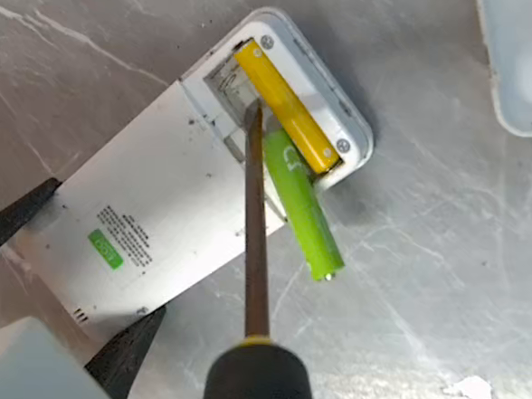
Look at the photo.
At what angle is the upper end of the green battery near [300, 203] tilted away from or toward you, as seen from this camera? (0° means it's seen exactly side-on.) 2 deg away
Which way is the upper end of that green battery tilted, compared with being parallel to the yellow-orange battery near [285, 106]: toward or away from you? away
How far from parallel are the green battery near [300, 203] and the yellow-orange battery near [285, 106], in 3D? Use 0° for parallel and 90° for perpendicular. 20 deg
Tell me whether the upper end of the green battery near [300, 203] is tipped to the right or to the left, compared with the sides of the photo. left
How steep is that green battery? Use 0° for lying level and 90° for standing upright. 2 deg
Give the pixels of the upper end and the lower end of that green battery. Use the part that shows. [271, 131] and [331, 278]
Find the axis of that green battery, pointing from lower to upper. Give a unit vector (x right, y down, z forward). x=-0.39, y=-0.92, z=0.07
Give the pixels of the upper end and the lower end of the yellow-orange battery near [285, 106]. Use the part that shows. [240, 44] and [330, 168]
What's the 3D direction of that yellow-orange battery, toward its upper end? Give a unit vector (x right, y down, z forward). x=-0.61, y=-0.77, z=-0.17
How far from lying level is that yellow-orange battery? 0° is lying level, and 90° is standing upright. 18 deg
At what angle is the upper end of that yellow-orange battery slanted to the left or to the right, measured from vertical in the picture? 36 deg left
